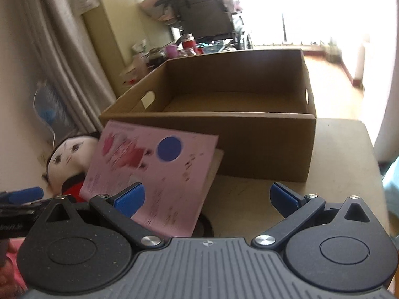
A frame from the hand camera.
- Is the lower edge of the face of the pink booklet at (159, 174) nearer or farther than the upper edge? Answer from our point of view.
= nearer
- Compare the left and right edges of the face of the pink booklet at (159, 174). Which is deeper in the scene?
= the left edge
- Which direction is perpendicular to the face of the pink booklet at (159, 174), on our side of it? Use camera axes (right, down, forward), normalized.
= (-0.30, -0.35, -0.89)
